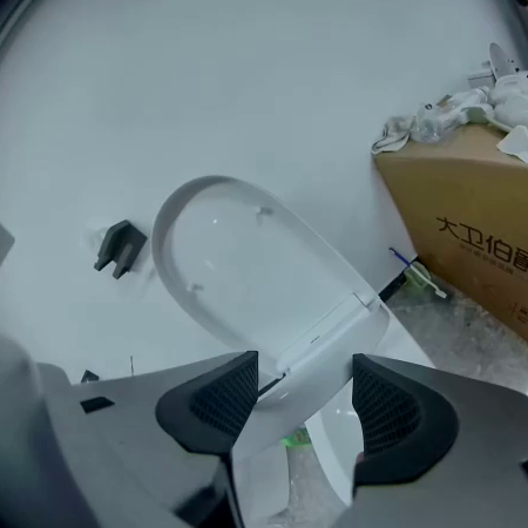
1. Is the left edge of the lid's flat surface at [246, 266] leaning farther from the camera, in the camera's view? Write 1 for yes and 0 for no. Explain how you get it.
Normal (right, down, forward): (-0.07, 0.32, -0.94)
Result: 1
